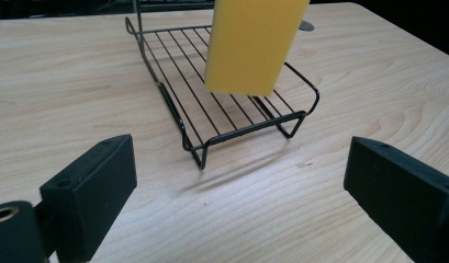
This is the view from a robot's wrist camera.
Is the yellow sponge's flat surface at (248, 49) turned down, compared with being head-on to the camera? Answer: Yes.
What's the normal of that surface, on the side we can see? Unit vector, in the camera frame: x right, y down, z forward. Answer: x=0.06, y=0.72, z=-0.69
